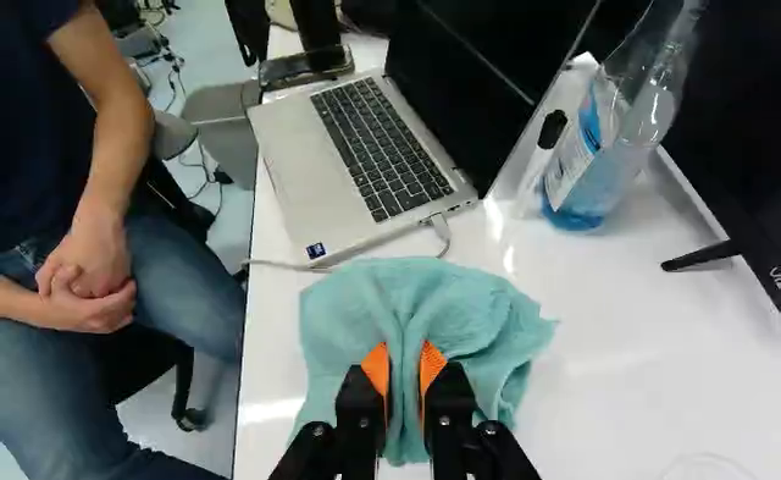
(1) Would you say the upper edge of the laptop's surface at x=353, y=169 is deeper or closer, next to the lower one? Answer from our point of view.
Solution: deeper
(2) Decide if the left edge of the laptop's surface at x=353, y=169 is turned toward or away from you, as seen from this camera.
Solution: away from me
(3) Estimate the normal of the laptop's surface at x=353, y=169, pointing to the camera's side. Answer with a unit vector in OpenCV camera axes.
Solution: (-0.08, -0.60, -0.80)
